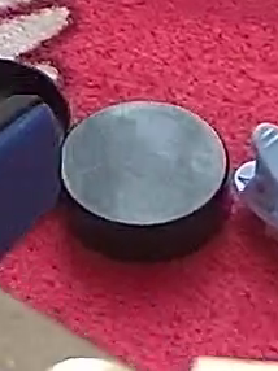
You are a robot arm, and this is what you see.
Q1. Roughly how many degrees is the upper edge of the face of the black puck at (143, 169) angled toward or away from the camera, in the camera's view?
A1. 41° away from the camera

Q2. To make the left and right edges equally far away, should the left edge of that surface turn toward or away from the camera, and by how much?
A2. Turn it 3° toward the camera

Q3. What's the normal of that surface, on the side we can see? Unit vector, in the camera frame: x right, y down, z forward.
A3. x=-0.05, y=-0.64, z=-0.76

